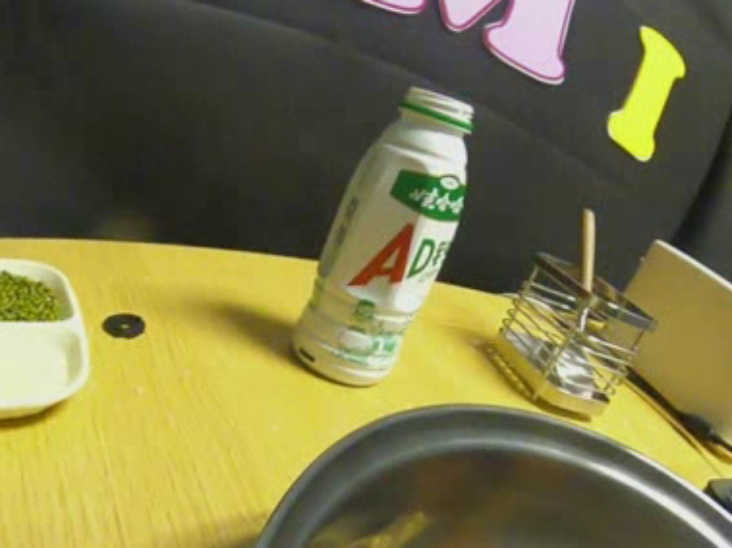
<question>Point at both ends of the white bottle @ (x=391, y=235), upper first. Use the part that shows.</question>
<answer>(x=442, y=94) and (x=331, y=378)</answer>
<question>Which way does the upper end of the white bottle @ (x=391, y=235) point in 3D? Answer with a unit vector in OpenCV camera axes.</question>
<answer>x=0.35, y=-0.92, z=-0.18</answer>
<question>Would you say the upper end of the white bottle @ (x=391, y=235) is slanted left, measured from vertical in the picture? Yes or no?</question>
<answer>No</answer>
